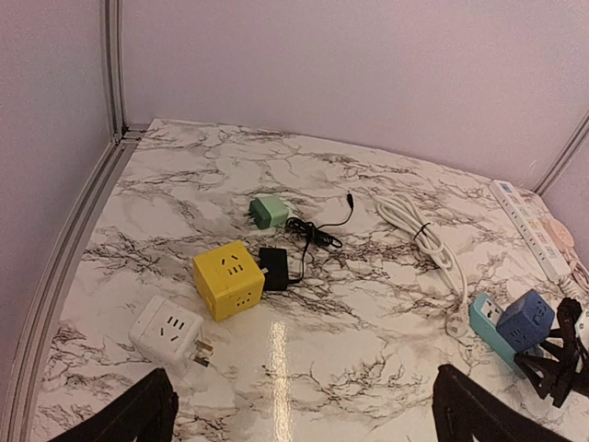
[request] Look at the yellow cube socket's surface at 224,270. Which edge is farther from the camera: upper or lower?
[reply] upper
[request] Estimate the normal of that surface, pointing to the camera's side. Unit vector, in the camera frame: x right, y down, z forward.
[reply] x=0.22, y=-0.65, z=-0.73
